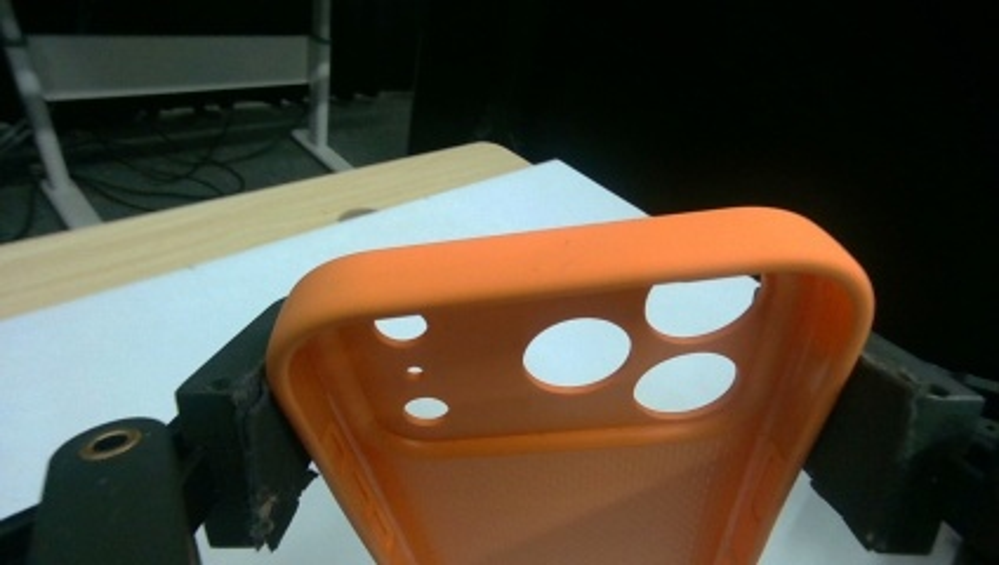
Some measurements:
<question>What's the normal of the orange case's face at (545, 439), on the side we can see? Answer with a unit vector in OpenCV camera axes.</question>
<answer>x=-0.01, y=0.54, z=-0.84</answer>
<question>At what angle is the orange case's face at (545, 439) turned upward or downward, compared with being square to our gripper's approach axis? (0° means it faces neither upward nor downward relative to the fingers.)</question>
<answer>15 deg downward</answer>
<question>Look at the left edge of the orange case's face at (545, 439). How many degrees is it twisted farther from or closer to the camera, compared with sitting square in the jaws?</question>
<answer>1 deg farther from the camera</answer>
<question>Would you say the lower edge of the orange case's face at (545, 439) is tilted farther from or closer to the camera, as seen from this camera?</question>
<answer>farther from the camera</answer>
